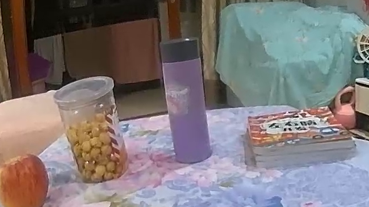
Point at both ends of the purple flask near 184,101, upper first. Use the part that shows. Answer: 180,38 and 192,163
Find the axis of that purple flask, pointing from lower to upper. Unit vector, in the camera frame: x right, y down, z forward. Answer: [-0.10, -0.97, -0.20]
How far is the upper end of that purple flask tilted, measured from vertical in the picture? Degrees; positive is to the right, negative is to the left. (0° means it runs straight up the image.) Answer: -5
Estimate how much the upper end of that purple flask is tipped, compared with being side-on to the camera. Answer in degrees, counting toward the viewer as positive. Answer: 12
